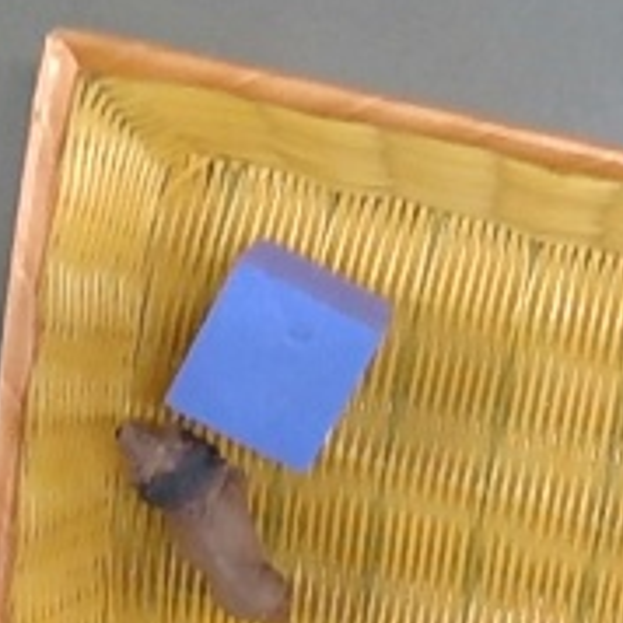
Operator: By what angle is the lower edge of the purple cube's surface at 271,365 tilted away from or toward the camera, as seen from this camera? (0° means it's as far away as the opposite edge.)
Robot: 10 degrees away from the camera
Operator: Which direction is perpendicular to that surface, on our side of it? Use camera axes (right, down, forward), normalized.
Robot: (-0.09, 0.14, -0.99)
